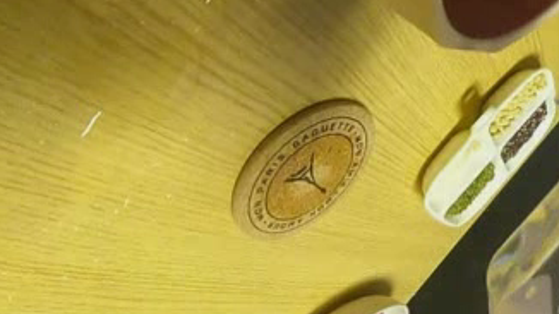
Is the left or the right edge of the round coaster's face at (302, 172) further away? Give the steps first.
Normal (right, down, forward): x=0.56, y=0.54, z=-0.63
Result: The right edge
